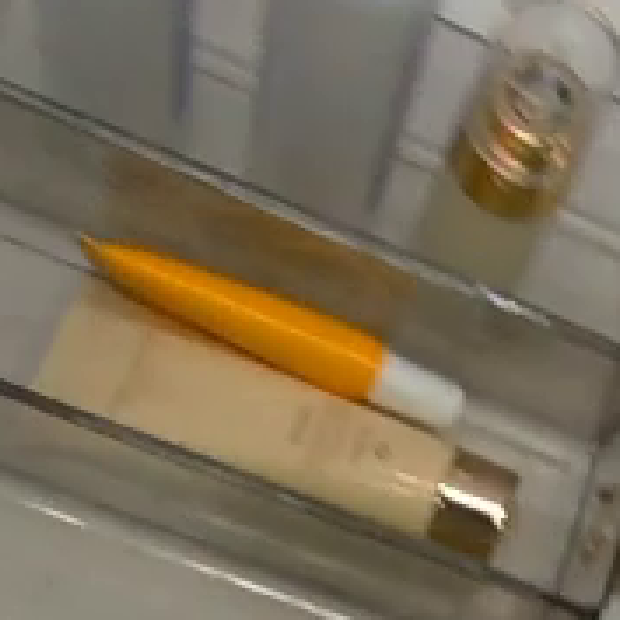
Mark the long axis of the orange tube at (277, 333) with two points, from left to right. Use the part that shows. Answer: (81, 246) and (459, 413)
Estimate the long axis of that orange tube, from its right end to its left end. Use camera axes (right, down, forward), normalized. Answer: [-0.91, -0.37, 0.17]
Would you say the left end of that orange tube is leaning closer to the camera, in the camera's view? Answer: no
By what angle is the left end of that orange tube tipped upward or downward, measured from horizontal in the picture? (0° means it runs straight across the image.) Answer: 24° up
